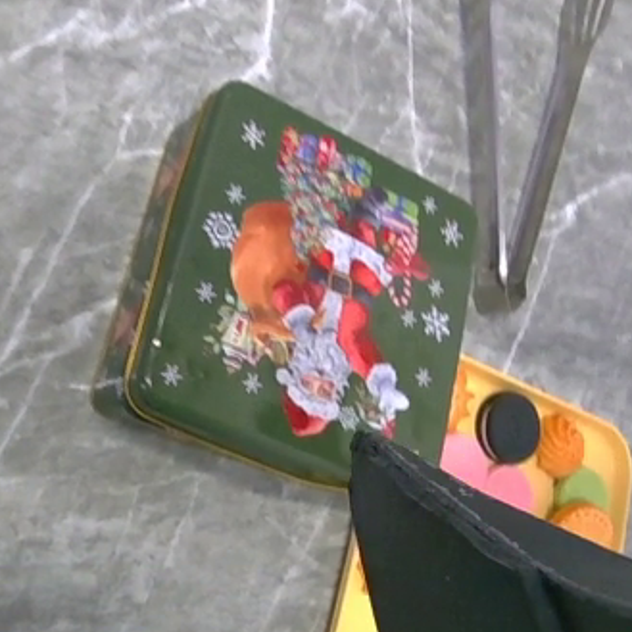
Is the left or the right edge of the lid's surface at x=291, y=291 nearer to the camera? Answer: left
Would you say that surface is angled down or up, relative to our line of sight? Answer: up
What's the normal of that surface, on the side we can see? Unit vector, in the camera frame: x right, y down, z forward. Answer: x=0.57, y=-0.18, z=-0.80
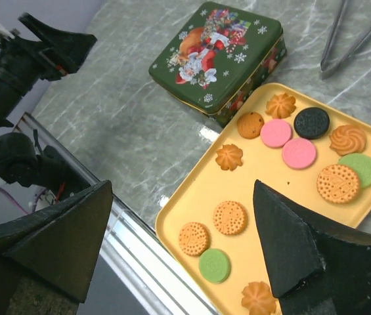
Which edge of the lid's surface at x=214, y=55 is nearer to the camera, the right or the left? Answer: right
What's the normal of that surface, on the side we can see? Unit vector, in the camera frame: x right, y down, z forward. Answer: x=-0.45, y=-0.34, z=-0.83
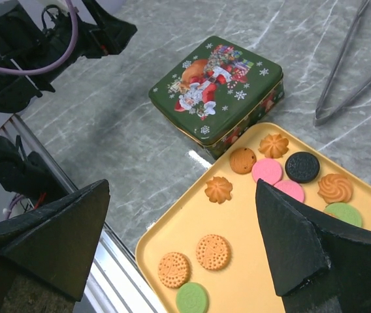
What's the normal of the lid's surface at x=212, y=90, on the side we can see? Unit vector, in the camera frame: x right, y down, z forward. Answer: x=-0.35, y=-0.44, z=-0.83
